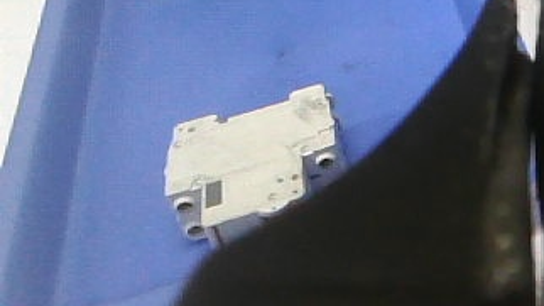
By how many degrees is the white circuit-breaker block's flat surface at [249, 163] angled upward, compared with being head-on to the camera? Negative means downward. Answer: 40
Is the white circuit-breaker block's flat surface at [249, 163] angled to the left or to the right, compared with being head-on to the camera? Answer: left
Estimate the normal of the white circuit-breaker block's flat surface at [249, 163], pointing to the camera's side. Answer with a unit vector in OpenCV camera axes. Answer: (-0.25, -0.62, -0.74)
